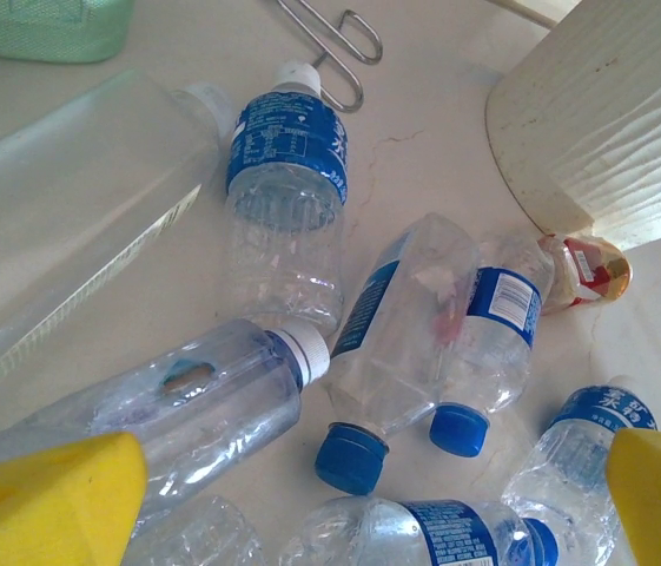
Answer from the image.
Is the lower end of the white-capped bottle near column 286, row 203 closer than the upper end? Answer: Yep.
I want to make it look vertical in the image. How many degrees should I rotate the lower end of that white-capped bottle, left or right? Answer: Turn it 3 degrees right.
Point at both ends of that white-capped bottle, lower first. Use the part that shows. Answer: column 280, row 334 and column 293, row 62
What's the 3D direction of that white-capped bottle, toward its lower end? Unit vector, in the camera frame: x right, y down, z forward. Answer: x=-0.01, y=0.95, z=-0.33
